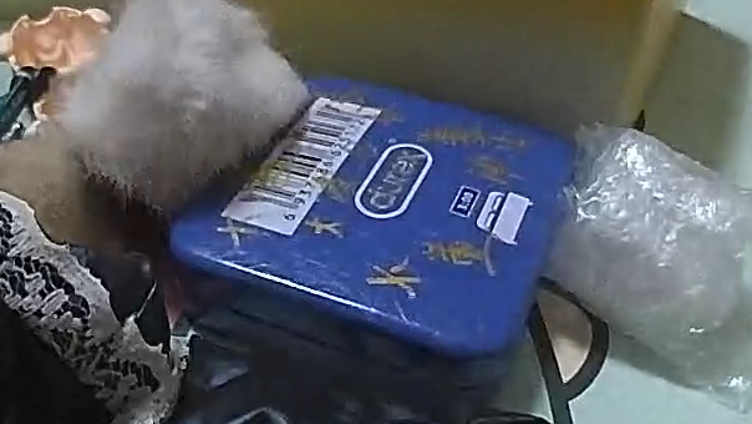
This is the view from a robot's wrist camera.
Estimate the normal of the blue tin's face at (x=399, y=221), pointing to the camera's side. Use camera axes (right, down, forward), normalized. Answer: (0.05, -0.73, -0.68)
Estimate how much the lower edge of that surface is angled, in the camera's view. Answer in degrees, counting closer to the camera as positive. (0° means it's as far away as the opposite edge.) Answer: 47
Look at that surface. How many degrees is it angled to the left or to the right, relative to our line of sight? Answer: 6° right
